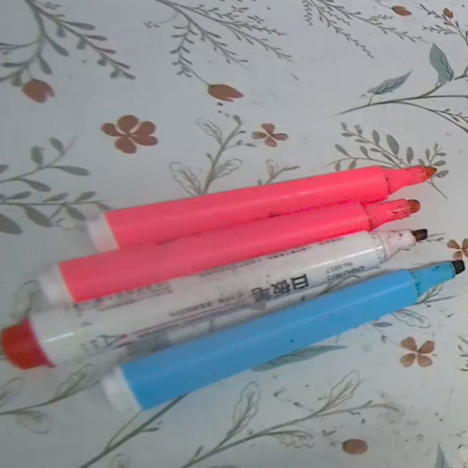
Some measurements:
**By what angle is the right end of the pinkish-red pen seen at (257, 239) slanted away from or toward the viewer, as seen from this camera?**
Away by 9°

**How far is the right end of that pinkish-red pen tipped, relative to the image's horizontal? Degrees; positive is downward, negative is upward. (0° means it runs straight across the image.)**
-13

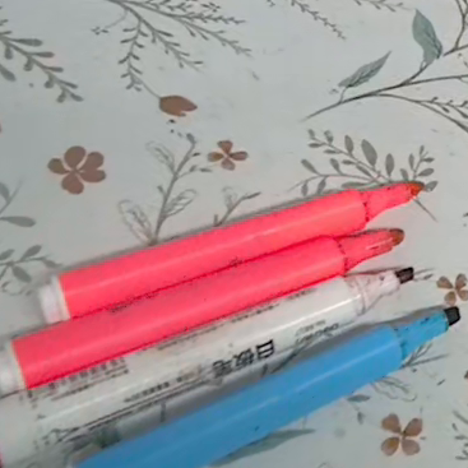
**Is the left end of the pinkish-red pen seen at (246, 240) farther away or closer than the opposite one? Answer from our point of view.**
Closer

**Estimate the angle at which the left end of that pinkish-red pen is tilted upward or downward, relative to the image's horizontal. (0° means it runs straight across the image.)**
Down by 17°

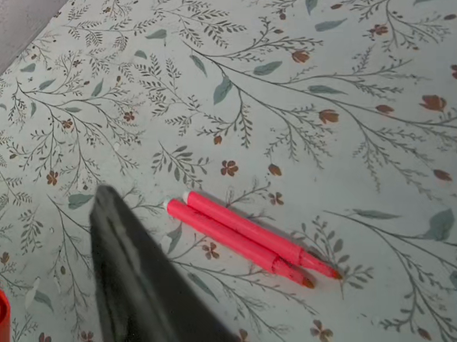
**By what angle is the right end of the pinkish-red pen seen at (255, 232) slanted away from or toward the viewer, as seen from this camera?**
Toward by 17°

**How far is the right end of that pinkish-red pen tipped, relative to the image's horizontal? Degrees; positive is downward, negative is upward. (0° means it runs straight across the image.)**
28

